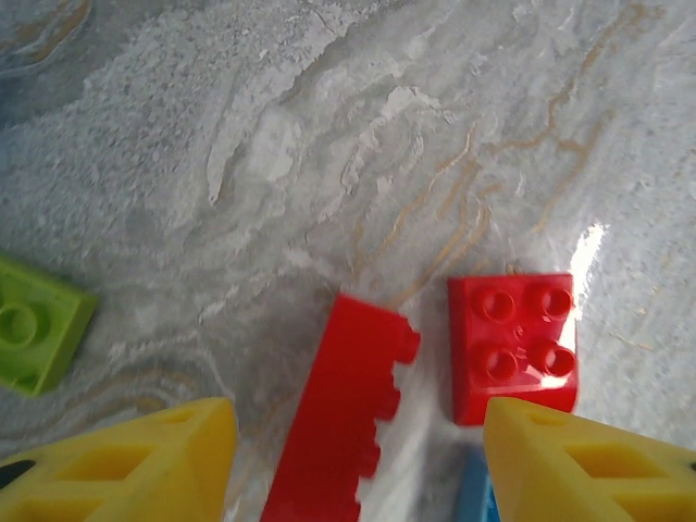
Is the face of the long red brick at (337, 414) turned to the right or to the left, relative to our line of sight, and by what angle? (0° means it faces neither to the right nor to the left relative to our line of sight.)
Right by 1 degree
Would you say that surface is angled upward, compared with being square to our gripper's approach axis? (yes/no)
Yes
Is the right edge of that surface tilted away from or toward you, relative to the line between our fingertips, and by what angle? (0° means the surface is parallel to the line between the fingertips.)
Away by 3 degrees
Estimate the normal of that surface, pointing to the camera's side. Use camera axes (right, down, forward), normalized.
(0.03, 0.00, -1.00)
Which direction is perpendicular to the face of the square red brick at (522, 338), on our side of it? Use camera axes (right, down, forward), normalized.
(-0.02, -0.05, -1.00)
